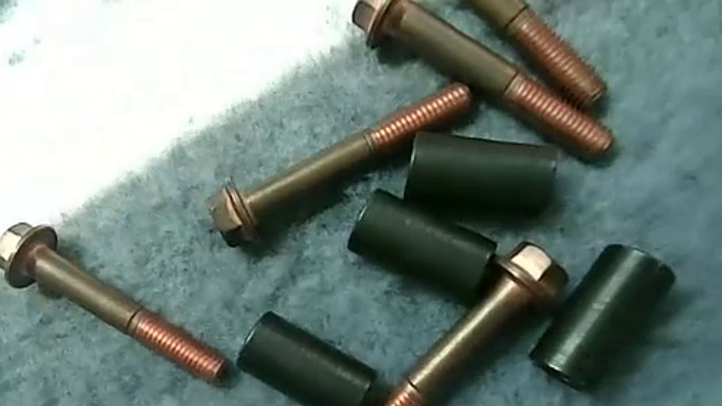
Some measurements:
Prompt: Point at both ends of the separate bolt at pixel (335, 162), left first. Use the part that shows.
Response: (214, 226) and (469, 91)

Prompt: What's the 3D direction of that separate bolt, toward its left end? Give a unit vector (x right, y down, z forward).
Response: (-0.89, 0.44, -0.14)

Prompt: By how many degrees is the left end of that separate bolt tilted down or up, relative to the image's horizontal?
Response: down by 28°

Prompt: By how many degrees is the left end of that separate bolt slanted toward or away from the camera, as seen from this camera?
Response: toward the camera by 8°

